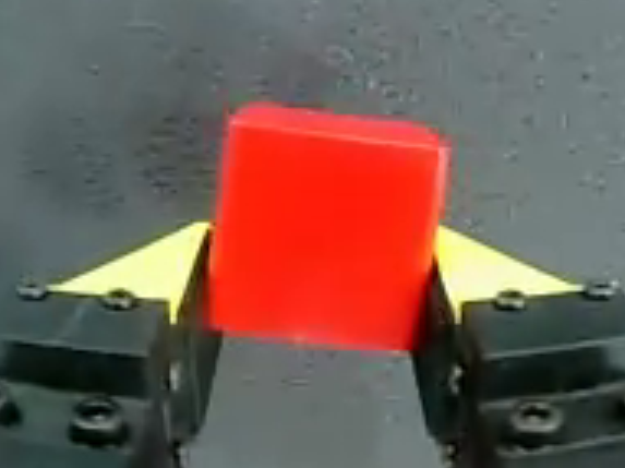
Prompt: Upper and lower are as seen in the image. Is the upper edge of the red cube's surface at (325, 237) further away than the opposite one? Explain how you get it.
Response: Normal (right, down, forward): [-0.05, 0.31, -0.95]
Result: No.

